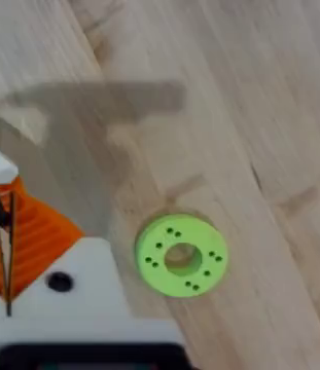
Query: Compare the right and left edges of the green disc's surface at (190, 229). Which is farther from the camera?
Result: The right edge.
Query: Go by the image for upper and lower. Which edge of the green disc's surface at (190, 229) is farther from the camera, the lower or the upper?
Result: The lower edge.
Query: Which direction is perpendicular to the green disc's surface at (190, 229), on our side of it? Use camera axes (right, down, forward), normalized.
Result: x=0.25, y=0.21, z=-0.95
